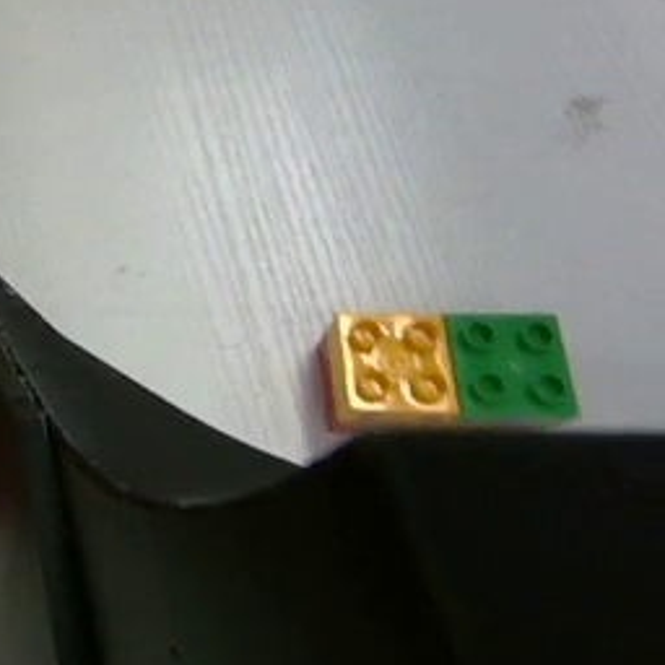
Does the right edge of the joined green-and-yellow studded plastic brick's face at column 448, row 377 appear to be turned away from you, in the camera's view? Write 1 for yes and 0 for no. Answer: 1
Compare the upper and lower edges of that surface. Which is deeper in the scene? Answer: the upper edge
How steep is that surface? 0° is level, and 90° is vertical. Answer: 2°
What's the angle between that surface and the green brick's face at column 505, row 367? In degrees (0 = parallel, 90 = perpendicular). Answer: 2°
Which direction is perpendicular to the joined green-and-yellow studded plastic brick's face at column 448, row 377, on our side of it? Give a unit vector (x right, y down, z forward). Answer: x=0.15, y=-0.24, z=-0.96
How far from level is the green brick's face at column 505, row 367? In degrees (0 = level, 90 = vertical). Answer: 1°
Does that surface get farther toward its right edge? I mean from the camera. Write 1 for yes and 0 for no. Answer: 1
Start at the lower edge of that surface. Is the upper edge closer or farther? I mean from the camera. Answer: farther
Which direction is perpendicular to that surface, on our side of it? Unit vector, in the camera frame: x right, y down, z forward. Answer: x=0.18, y=-0.25, z=-0.95
